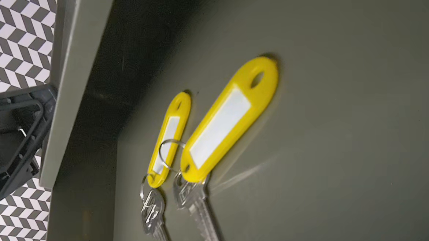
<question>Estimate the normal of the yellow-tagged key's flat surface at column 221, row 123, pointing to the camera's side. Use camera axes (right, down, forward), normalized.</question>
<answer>x=-0.69, y=-0.05, z=-0.72</answer>
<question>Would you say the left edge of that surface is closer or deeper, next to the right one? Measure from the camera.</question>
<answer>deeper</answer>
